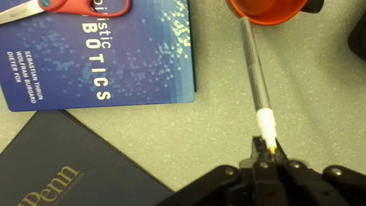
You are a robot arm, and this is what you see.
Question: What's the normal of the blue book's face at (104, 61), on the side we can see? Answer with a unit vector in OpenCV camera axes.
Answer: (-0.07, 0.26, -0.96)

